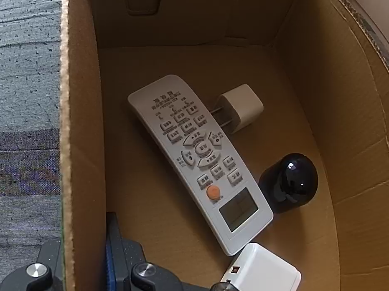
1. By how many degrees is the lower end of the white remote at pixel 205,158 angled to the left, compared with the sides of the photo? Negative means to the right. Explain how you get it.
Ends: lower 254,241; upper 148,80
Result: -33
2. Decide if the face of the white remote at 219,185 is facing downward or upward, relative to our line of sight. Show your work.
Normal (right, down, forward): [0.32, -0.32, -0.89]
Result: up
